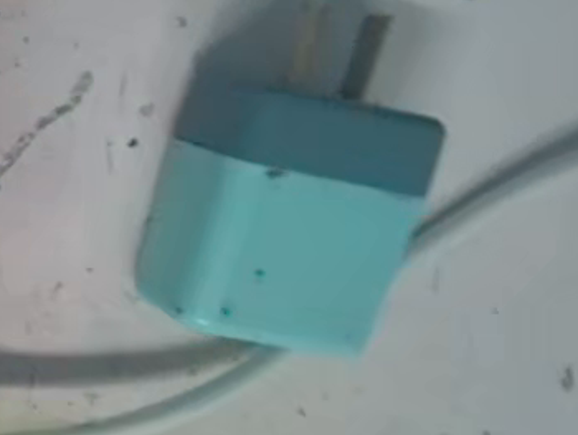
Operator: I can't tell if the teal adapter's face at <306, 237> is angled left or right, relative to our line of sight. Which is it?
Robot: right
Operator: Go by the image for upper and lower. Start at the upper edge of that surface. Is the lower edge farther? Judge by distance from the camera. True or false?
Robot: true
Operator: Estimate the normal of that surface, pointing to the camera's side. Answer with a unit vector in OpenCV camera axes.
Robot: [0.51, 0.21, -0.83]
